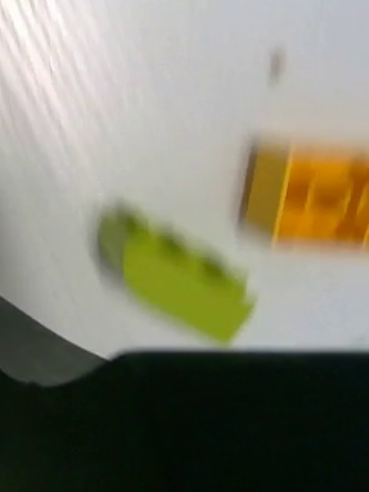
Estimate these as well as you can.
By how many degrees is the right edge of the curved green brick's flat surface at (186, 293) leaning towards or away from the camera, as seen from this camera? Away by 21 deg.
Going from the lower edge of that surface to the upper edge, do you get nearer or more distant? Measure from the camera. Nearer.
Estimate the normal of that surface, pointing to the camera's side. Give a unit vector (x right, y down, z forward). [0.34, 0.30, -0.89]
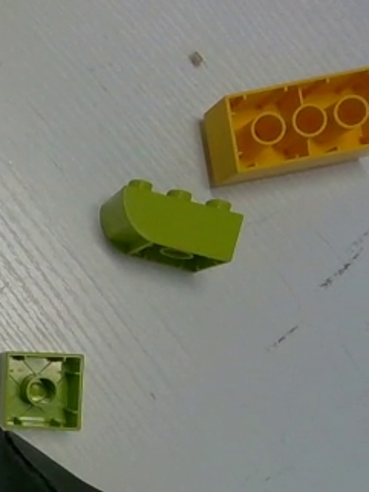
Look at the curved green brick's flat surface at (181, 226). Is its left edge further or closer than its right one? Closer.
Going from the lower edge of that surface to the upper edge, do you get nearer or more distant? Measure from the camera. More distant.
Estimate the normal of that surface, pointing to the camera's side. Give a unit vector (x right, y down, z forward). [0.36, -0.18, -0.92]
